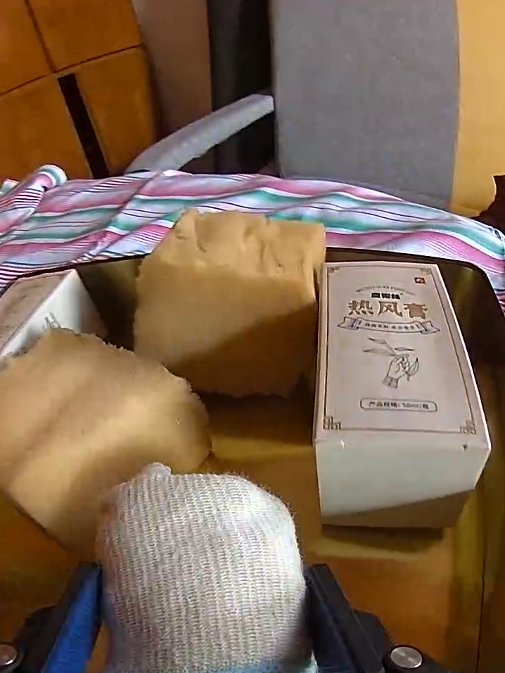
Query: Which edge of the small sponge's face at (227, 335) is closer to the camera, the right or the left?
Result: Right
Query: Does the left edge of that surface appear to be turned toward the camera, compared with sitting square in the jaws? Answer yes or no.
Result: No
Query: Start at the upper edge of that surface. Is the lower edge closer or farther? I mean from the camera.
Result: Farther
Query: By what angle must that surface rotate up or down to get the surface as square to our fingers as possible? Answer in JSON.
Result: {"turn": "up", "degrees": 39}
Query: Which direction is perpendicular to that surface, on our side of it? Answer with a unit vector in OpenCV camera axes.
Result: (-0.12, 0.59, -0.79)
